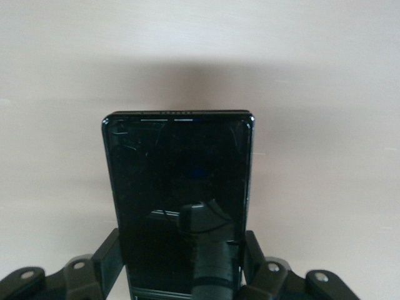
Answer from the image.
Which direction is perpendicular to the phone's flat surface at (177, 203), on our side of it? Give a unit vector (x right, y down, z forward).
(-0.05, 0.33, -0.94)
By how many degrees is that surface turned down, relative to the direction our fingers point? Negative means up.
13
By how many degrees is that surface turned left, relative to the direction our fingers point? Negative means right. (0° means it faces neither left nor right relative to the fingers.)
3
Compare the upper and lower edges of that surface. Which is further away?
lower
